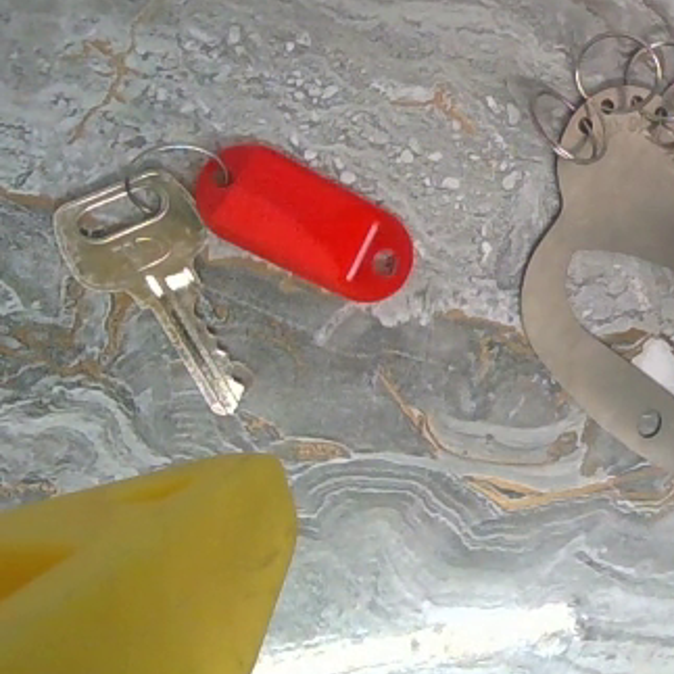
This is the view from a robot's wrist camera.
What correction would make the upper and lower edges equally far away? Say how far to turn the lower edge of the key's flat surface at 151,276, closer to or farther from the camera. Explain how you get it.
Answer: Normal (right, down, forward): x=0.23, y=0.20, z=-0.95
Result: turn it closer to the camera by 8°
